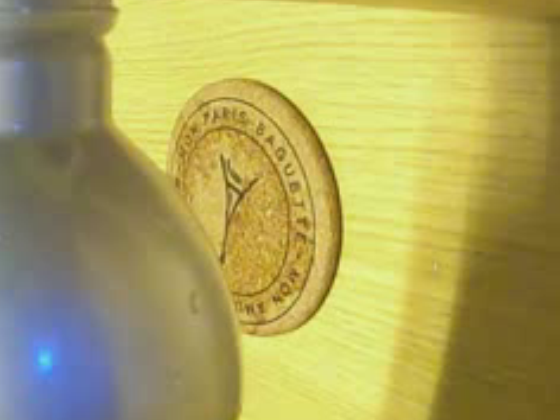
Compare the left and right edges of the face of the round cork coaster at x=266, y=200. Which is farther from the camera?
The left edge
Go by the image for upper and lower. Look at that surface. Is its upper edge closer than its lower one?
Yes
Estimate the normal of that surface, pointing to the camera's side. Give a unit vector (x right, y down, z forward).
[-0.77, 0.15, -0.62]
